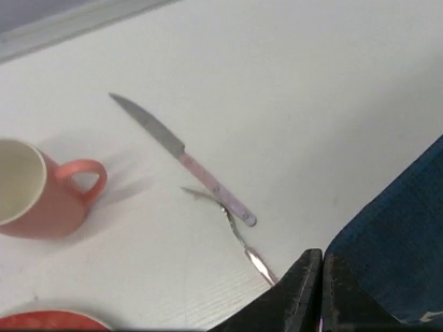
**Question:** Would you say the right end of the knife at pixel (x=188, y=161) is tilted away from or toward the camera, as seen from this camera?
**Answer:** toward the camera

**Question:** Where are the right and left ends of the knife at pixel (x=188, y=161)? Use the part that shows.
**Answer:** (x=254, y=224) and (x=114, y=89)

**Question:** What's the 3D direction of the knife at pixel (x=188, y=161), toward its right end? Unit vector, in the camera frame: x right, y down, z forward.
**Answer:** [0.66, 0.64, -0.40]

